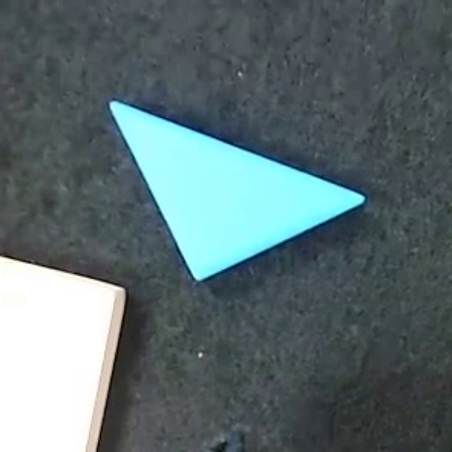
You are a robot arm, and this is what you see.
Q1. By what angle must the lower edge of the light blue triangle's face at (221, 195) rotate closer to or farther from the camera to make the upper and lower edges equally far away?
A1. turn it farther from the camera by 4 deg

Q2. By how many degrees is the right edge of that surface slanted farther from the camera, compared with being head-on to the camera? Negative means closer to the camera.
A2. -6

